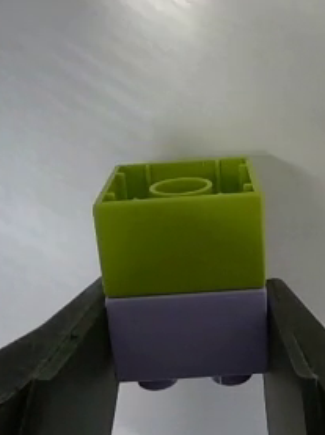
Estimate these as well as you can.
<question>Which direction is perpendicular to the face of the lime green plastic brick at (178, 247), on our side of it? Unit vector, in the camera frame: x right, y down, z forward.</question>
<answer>[-0.06, 0.32, -0.95]</answer>
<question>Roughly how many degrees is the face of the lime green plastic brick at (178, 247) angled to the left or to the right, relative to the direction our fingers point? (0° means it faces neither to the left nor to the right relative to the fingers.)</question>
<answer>Right by 2 degrees.</answer>
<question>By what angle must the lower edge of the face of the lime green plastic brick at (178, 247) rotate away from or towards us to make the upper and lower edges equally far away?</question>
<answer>Turn it towards us by 21 degrees.</answer>
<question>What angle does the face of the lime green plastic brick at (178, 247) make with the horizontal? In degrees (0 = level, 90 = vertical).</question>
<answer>4 degrees.</answer>
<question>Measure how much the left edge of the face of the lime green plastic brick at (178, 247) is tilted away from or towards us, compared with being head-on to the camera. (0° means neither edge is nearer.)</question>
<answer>Away by 2 degrees.</answer>
